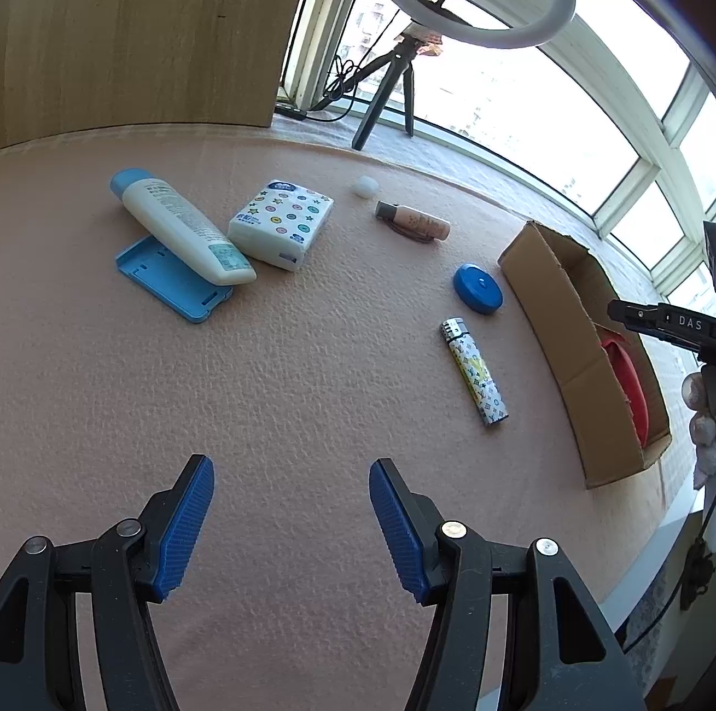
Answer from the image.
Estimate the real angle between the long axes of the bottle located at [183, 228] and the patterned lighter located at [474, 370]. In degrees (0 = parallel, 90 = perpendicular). 28 degrees
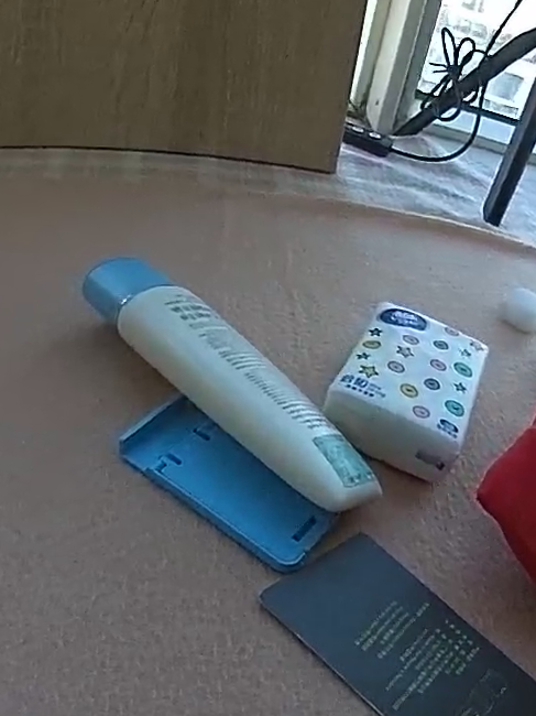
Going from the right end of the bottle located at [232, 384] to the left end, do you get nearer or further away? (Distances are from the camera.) Further away
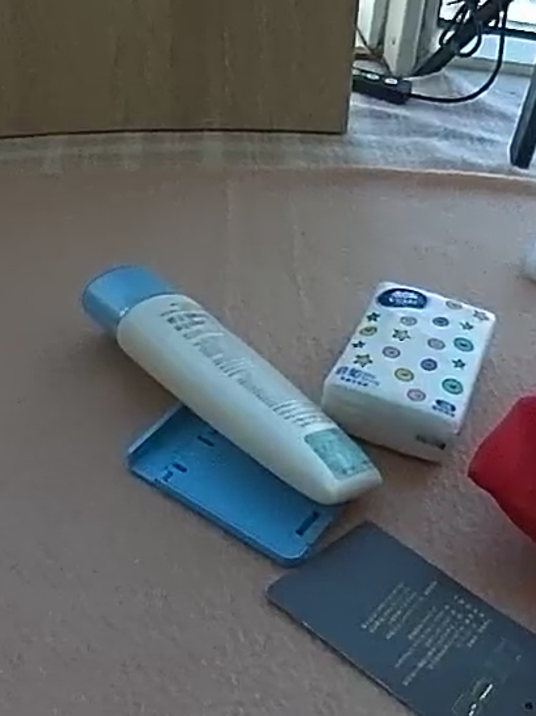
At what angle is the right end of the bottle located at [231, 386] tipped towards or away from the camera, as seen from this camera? 32 degrees towards
